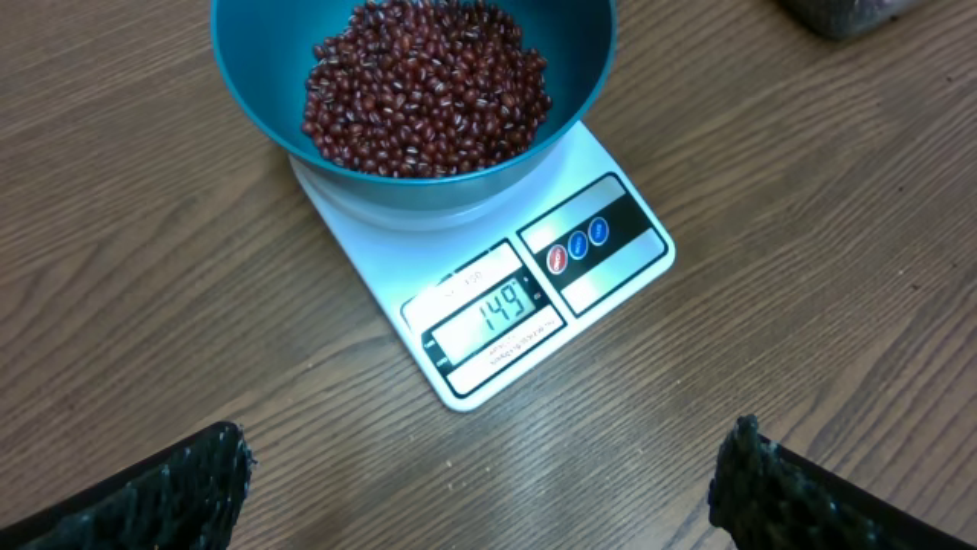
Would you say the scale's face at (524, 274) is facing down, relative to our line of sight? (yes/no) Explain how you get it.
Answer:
Normal (right, down, forward): [0.11, -0.21, -0.97]
Result: No.
